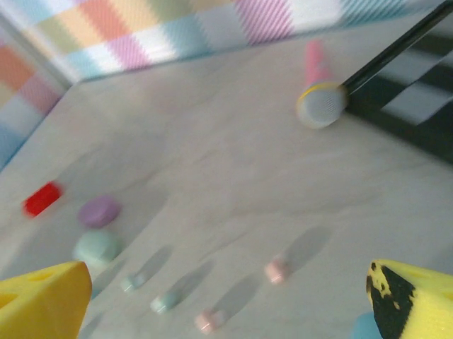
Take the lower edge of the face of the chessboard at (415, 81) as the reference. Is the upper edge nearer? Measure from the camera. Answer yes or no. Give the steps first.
Normal (right, down, forward): (-0.40, -0.56, -0.73)
Result: no
